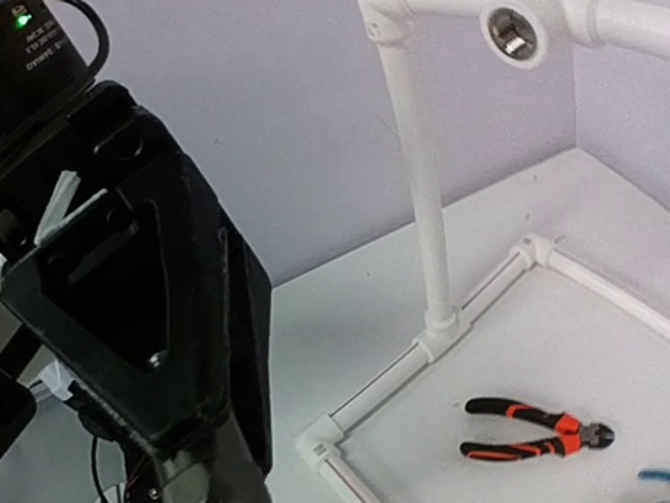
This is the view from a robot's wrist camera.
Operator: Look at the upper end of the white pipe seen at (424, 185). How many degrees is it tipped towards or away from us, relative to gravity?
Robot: towards us by 1°
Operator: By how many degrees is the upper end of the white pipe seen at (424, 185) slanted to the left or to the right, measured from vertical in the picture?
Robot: to the left by 9°
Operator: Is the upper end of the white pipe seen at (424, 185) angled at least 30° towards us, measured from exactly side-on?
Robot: yes
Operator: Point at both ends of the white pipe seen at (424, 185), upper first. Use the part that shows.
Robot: (393, 41) and (441, 330)
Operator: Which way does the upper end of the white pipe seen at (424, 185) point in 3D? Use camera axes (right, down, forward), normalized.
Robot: [-0.22, -0.73, -0.65]
